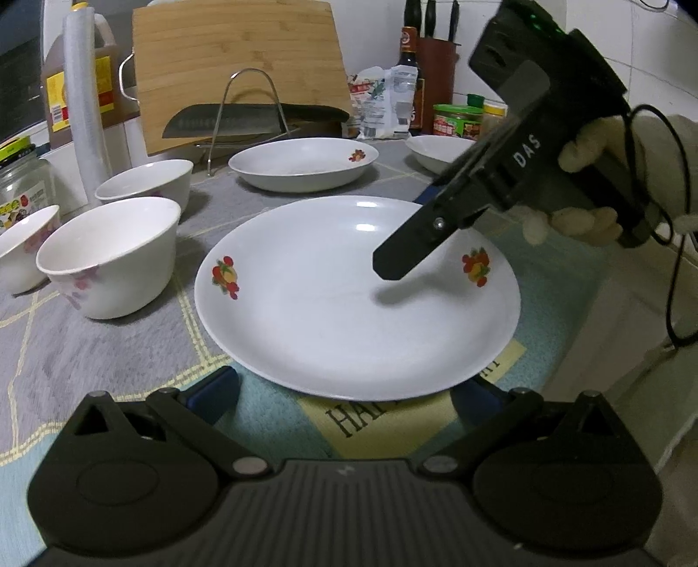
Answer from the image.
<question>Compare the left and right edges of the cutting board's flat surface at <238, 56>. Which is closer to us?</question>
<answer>the left edge</answer>
